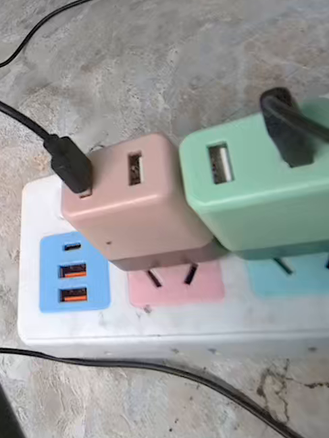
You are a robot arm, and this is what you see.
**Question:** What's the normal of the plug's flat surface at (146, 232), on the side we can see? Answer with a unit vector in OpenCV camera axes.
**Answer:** (0.11, 0.88, -0.47)

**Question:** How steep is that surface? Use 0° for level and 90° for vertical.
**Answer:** 87°.

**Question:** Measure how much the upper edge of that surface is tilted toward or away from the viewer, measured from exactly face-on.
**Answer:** Toward the viewer by 63°.

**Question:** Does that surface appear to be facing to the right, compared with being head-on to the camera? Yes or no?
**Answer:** Yes.

